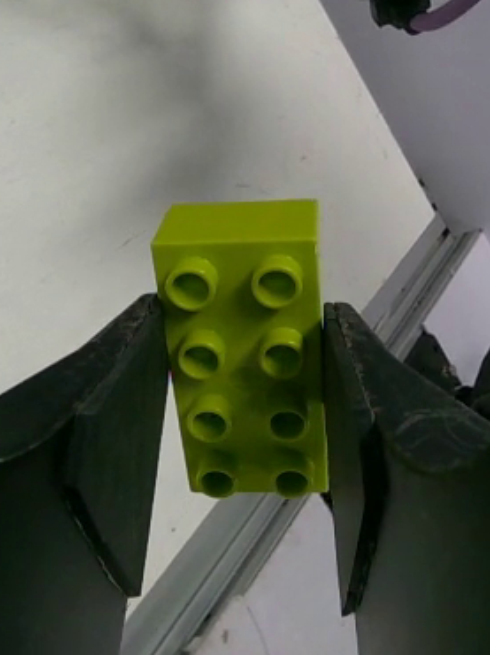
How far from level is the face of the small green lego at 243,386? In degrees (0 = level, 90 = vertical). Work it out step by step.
Normal (right, down, forward): [-0.08, 0.49, -0.87]
Up: [0.68, -0.19, -0.71]
Result: 62°
